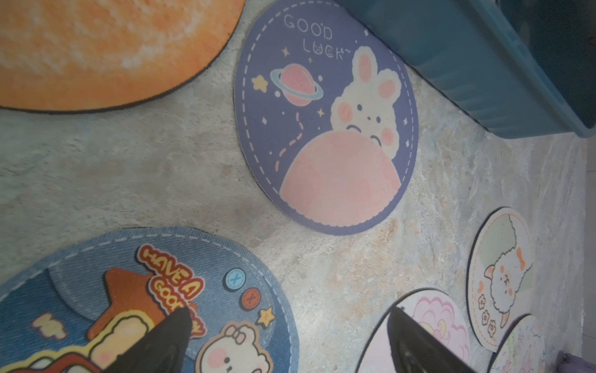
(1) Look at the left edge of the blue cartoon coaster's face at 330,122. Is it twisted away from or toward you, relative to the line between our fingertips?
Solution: Toward
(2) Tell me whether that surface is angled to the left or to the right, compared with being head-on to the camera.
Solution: Right
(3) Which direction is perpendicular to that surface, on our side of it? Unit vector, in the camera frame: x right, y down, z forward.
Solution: [0.43, 0.00, -0.90]
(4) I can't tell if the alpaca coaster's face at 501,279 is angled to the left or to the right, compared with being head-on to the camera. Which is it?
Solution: Right
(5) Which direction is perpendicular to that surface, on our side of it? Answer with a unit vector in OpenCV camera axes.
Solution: [0.43, 0.00, -0.90]
